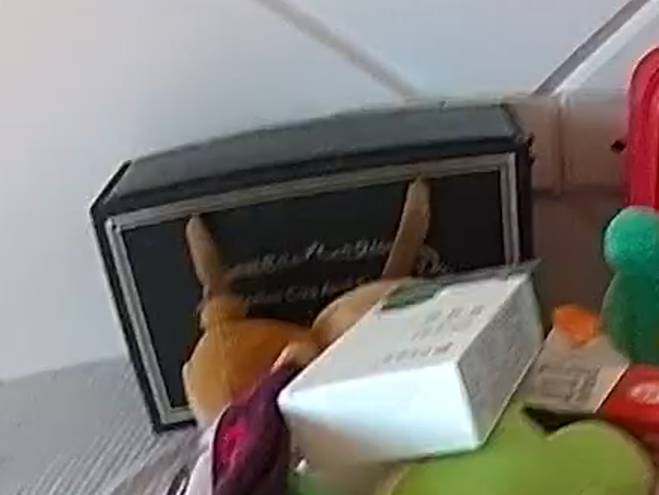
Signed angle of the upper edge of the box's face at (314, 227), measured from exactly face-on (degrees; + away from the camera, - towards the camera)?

-15

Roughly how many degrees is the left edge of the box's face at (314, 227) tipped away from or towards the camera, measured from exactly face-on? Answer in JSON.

{"direction": "none", "degrees": 0}

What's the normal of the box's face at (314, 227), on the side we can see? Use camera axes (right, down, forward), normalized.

(0.02, 0.29, -0.96)

